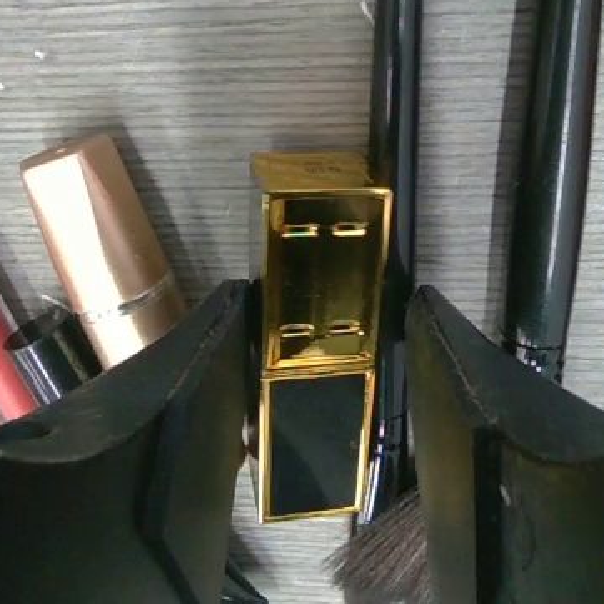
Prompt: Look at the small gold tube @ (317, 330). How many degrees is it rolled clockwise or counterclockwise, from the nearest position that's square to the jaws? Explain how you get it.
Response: Ends: upper (326, 151); lower (307, 522)
Axis, lower to upper (right, down, forward): [0.04, -0.92, -0.38]
Fingers: [0.03, -0.84, 0.54]
Result: 4 degrees clockwise.

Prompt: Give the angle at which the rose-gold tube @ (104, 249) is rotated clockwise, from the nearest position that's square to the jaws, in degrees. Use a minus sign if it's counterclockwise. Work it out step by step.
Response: Ends: upper (62, 145); lower (146, 351)
Axis, lower to upper (right, down, forward): [-0.32, -0.89, -0.32]
Fingers: [0.03, -0.84, 0.54]
Result: -22

